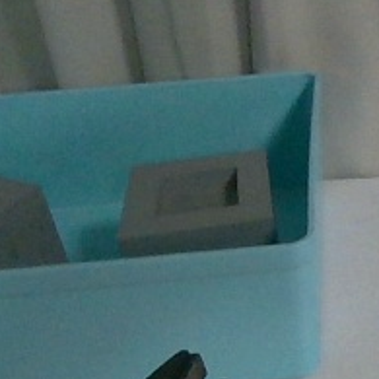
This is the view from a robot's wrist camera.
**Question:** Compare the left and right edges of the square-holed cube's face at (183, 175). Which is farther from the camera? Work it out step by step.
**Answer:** Normal (right, down, forward): x=-0.16, y=-0.85, z=-0.50
Result: the left edge

